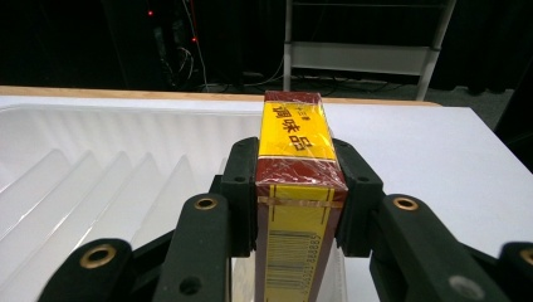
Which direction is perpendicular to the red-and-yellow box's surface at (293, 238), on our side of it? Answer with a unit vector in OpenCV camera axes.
(-0.04, 0.52, -0.85)
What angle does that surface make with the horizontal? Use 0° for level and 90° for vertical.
84 degrees
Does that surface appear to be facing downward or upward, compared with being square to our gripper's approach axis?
Down
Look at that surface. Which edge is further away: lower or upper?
Lower
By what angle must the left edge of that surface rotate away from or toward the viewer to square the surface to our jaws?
Turn it toward the viewer by 2 degrees
